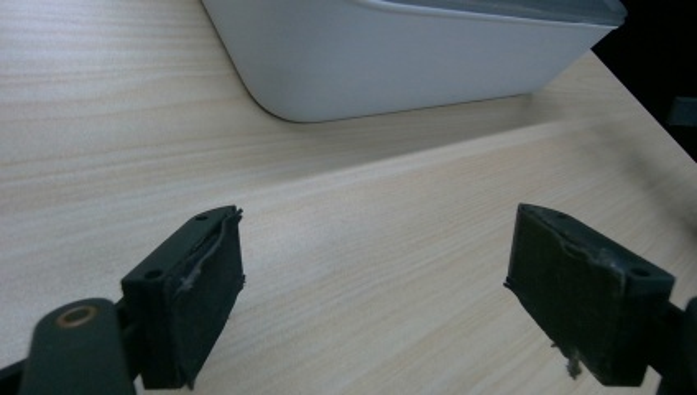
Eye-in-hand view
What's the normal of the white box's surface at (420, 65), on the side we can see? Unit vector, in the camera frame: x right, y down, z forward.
(0.42, 0.87, -0.25)
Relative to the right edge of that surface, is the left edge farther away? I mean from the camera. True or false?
False
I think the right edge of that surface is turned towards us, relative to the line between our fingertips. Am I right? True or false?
False
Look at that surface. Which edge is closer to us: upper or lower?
The upper edge
